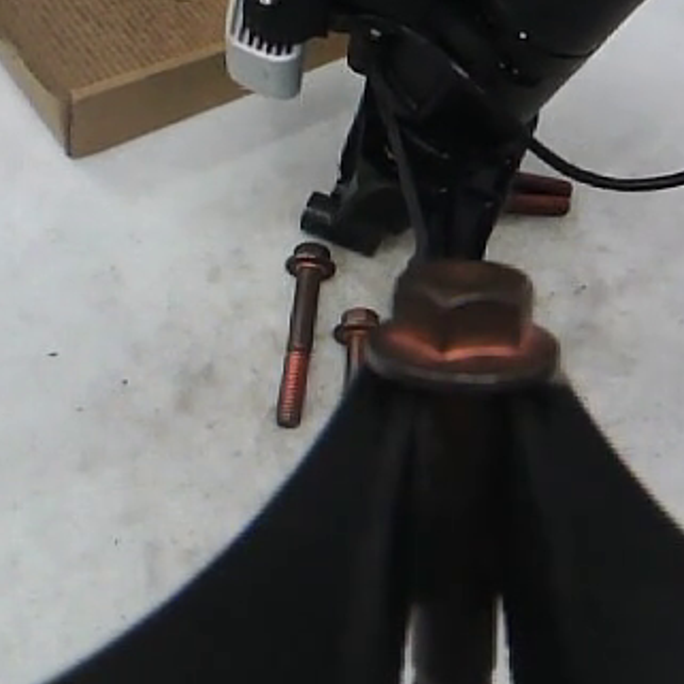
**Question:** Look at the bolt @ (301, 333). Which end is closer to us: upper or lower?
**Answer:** Lower

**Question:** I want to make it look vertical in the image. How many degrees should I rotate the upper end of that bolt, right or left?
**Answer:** Turn it left by 8°

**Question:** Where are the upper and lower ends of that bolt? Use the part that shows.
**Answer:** (313, 243) and (287, 427)

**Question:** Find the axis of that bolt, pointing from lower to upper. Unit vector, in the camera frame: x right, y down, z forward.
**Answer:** (0.09, -0.90, 0.44)

